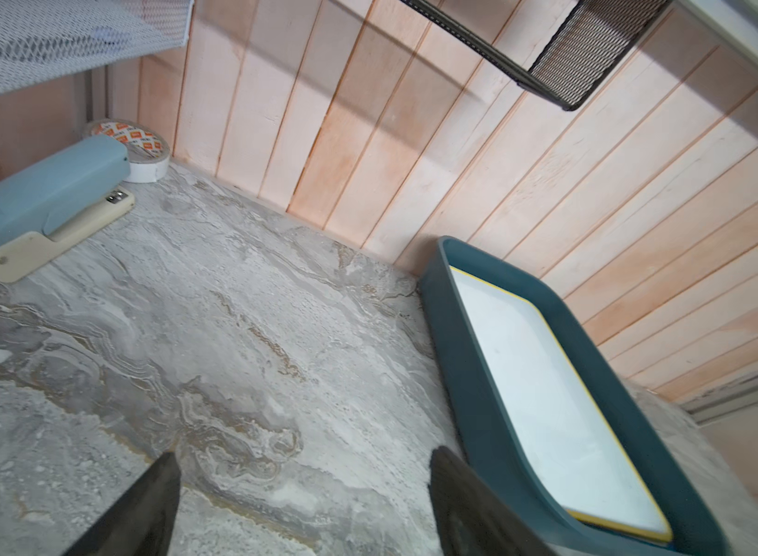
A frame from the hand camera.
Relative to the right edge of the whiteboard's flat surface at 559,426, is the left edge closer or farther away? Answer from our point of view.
closer
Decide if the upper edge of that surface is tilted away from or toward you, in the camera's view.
away
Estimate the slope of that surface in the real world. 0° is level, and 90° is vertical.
1°
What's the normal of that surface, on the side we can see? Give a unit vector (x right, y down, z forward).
[0.52, -0.65, -0.55]
